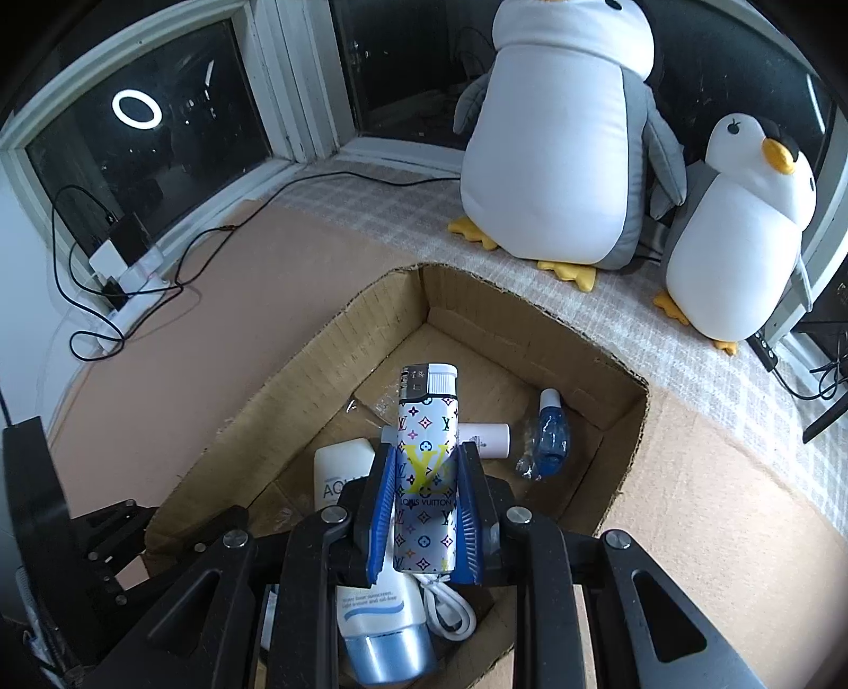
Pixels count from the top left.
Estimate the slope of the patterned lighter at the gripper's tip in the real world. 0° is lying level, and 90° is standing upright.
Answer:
14°
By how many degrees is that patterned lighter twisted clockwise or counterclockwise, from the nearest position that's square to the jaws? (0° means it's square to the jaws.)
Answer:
2° CW
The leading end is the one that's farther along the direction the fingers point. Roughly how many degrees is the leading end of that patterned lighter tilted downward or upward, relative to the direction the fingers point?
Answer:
59° up
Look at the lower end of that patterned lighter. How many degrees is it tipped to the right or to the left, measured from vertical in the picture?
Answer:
2° left
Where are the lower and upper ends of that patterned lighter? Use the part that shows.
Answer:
(424, 573) and (430, 363)
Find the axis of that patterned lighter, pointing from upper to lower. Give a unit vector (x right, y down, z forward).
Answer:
(-0.03, 0.93, -0.35)
